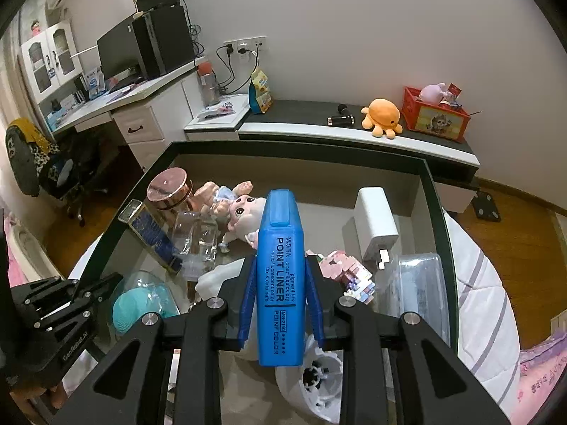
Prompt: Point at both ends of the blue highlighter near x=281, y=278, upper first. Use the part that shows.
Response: x=281, y=189 and x=280, y=366

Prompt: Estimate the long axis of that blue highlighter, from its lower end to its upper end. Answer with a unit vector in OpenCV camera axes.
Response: (0.00, -0.86, 0.51)

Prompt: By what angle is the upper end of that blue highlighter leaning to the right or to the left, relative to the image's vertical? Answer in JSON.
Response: {"direction": "right", "degrees": 1}

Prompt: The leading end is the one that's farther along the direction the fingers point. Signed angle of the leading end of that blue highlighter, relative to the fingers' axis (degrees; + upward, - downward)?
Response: 43

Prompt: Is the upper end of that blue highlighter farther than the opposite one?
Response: Yes.

